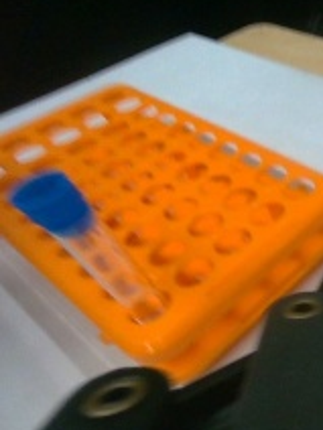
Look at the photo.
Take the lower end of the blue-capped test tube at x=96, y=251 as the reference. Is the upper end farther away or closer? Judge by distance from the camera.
Closer.
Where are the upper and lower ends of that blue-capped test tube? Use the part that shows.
x=30, y=177 and x=155, y=317
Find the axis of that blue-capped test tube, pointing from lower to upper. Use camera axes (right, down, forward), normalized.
x=-0.38, y=-0.68, z=-0.63
